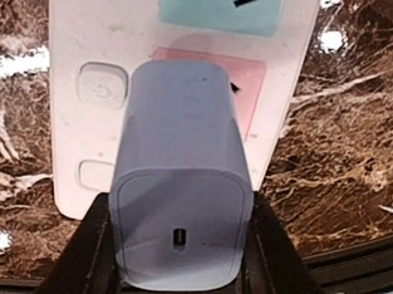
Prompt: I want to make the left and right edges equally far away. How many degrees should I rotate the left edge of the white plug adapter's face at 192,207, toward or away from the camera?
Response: turn it 1 degree away from the camera

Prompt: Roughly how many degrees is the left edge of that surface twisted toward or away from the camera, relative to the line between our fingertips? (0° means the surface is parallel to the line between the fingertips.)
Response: 0 degrees

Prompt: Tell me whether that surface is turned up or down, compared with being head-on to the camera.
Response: down

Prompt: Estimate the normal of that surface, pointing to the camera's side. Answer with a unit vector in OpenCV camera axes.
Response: (0.02, 0.58, -0.81)

